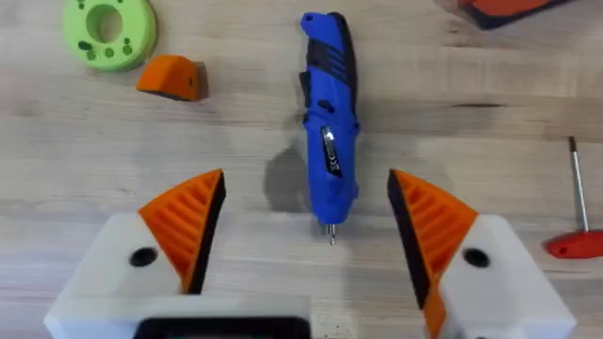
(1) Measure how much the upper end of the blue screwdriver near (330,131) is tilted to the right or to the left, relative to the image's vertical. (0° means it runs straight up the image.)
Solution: to the left by 1°
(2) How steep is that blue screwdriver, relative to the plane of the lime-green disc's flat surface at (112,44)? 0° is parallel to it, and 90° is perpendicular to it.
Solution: 2°
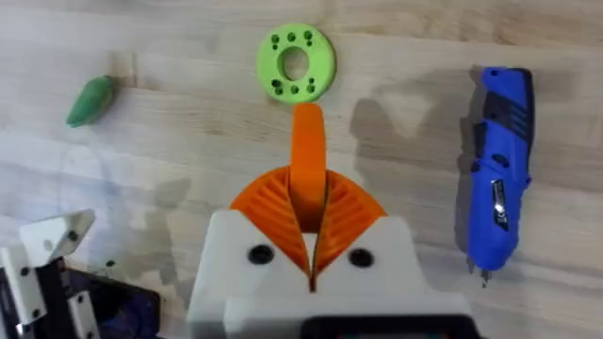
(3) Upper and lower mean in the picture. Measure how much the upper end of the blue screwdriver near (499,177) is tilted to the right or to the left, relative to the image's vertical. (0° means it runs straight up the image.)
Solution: to the right by 7°
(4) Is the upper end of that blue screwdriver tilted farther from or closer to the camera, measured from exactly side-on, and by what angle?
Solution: closer to the camera by 6°
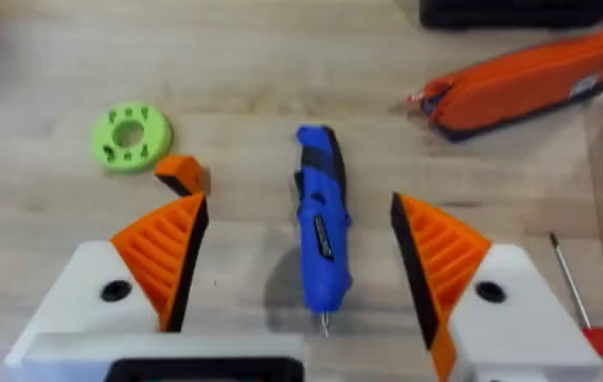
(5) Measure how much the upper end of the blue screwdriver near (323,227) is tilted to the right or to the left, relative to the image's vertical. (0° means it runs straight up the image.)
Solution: to the left by 1°
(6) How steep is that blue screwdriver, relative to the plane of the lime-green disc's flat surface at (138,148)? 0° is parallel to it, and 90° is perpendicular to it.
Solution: 1°
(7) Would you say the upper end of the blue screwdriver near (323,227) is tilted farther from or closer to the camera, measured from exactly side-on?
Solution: farther from the camera
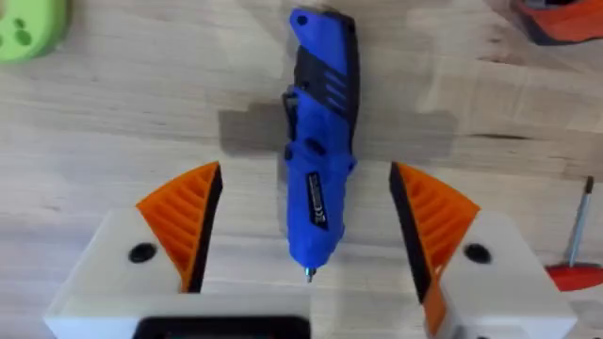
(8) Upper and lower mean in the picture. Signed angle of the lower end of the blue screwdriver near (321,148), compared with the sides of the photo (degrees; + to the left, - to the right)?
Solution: 5
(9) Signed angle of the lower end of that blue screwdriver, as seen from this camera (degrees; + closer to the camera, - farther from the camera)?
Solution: -21
